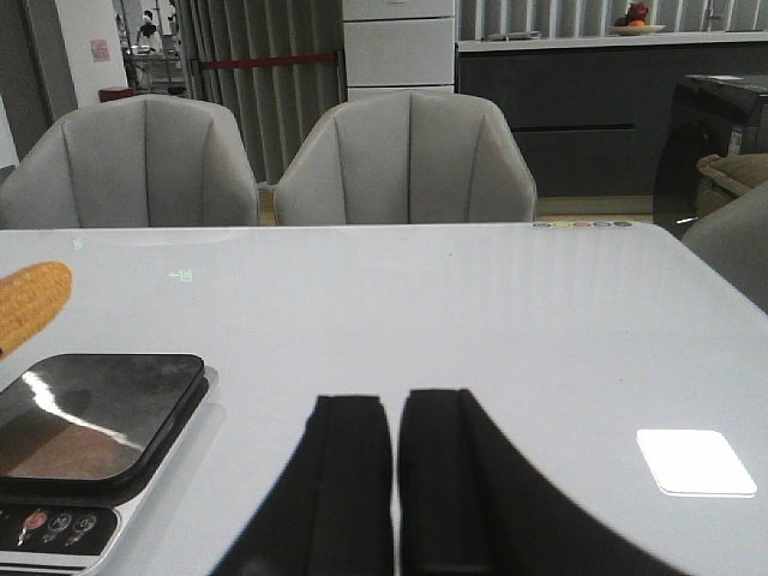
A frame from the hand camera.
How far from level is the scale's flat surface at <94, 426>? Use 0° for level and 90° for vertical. 1°
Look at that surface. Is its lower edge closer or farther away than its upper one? Closer
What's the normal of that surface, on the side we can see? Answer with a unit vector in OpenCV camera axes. [-0.04, -0.91, -0.41]
